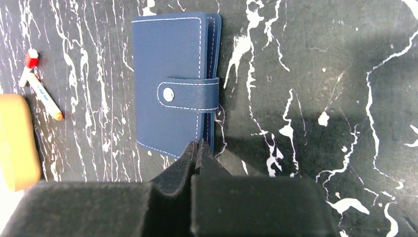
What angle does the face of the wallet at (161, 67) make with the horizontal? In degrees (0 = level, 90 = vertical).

4°.

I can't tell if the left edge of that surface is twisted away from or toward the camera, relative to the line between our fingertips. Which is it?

Away.

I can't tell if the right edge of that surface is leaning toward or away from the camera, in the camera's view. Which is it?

Toward.

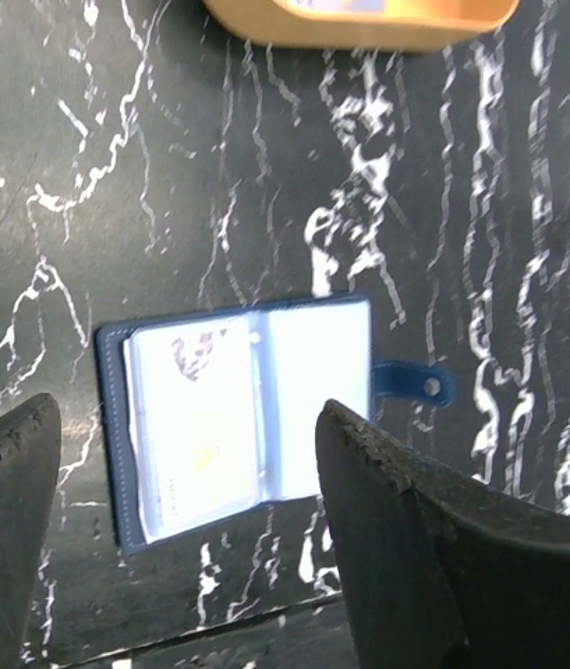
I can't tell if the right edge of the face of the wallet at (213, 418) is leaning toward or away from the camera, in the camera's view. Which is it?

Away.

